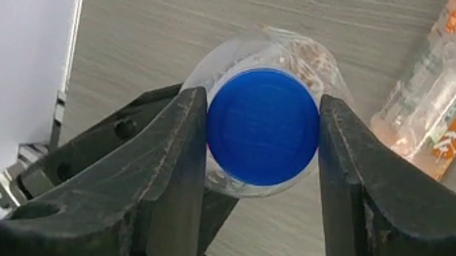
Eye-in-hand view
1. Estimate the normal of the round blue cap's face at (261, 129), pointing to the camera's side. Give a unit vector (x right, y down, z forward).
[-0.05, 0.19, -0.98]
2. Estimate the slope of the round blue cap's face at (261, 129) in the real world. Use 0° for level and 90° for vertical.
39°
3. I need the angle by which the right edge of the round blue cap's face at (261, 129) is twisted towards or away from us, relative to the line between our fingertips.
Away from us by 1°
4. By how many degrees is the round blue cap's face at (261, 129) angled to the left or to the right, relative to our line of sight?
0°
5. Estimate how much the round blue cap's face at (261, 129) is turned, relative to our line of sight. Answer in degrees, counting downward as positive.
11
